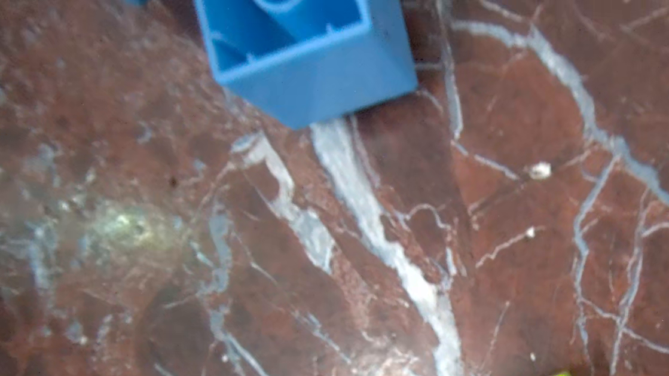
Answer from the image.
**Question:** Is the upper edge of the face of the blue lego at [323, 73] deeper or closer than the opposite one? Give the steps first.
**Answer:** Normal (right, down, forward): (0.11, 0.90, -0.43)
Result: Closer.

